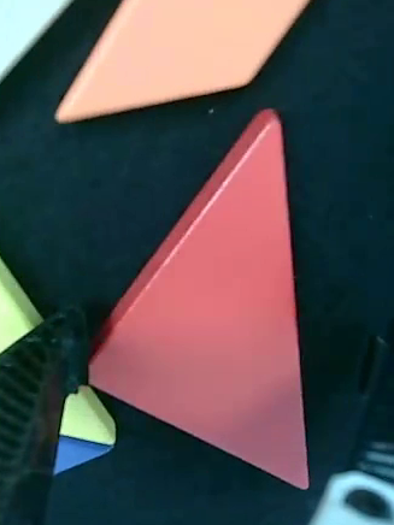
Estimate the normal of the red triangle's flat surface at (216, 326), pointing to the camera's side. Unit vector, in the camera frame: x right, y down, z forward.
(0.19, 0.45, -0.87)
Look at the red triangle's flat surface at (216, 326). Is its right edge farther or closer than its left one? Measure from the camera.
Farther
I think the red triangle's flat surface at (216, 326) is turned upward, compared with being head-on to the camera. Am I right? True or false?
False
